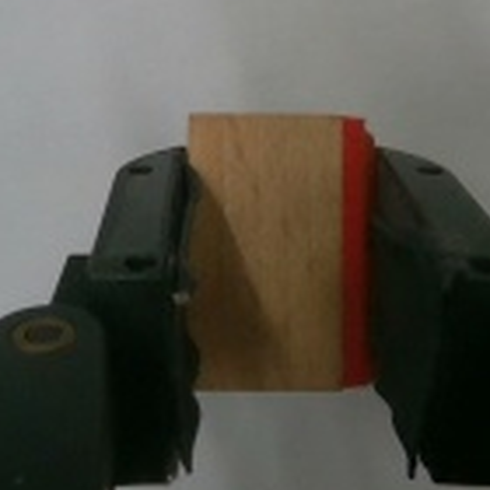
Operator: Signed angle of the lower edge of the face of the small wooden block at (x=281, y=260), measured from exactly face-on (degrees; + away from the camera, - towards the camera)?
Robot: 5
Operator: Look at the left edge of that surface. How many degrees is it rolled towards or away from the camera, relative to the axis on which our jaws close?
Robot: 6 deg away.
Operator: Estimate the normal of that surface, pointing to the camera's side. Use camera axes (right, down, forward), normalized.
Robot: (-0.04, 0.06, -1.00)
